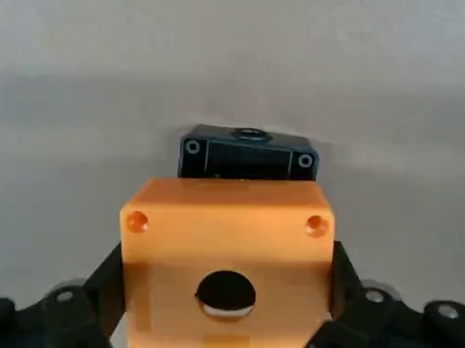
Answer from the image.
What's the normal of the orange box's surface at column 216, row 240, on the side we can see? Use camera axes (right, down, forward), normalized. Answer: x=-0.05, y=0.26, z=-0.97
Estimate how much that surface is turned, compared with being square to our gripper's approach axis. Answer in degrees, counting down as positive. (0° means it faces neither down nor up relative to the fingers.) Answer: 2
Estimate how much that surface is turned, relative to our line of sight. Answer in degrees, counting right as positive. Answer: -5
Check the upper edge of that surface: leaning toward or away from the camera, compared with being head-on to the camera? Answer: toward the camera
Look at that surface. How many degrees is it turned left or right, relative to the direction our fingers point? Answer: right by 1 deg
